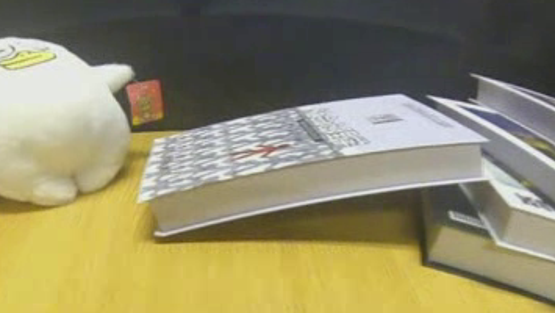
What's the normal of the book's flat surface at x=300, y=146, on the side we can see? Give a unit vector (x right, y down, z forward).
[-0.26, -0.91, -0.33]
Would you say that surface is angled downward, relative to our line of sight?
no
